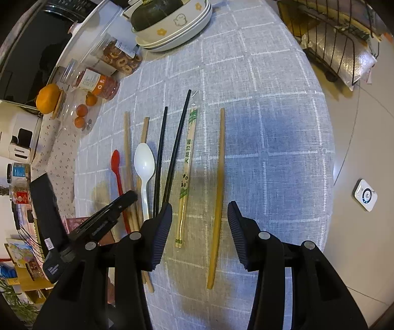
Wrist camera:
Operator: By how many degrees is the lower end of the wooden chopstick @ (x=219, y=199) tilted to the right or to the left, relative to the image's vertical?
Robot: 4° left.
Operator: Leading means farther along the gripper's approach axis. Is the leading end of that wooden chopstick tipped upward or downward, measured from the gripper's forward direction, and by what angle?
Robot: 71° up.
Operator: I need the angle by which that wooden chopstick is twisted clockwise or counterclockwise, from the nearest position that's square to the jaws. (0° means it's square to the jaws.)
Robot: 4° CW.
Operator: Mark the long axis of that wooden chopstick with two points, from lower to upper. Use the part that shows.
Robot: (x=210, y=289) and (x=223, y=107)
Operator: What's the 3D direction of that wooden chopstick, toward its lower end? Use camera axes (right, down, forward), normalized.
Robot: x=-0.06, y=0.99, z=-0.09
